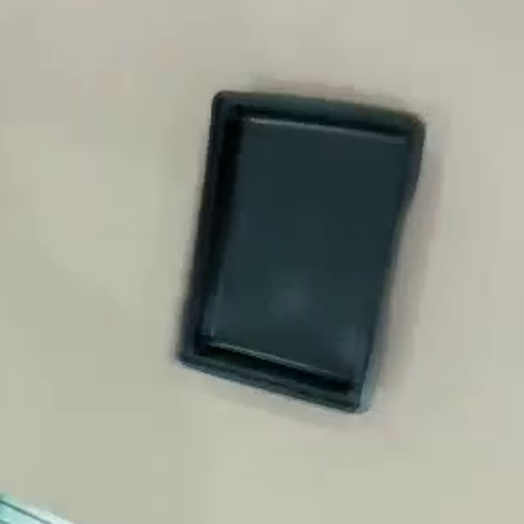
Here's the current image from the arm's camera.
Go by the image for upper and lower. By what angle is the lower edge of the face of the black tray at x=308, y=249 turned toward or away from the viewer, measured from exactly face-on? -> 2° away from the viewer
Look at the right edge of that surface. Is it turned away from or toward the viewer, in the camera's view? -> toward the viewer
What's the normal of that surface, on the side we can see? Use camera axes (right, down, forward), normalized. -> (-0.32, 0.06, -0.94)
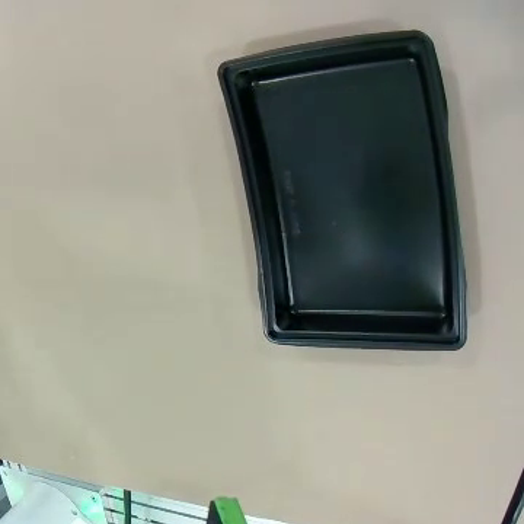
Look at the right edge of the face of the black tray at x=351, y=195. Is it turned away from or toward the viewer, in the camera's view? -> toward the viewer
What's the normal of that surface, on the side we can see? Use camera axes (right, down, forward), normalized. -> (-0.31, 0.25, -0.92)
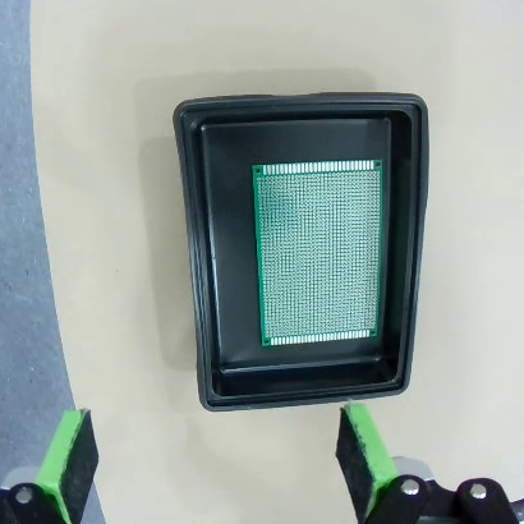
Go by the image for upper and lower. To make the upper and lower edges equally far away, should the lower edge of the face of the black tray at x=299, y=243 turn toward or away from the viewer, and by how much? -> turn it 17° toward the viewer
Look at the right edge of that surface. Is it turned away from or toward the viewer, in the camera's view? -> away from the viewer
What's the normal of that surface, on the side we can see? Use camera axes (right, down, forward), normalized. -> (0.08, 0.32, -0.94)
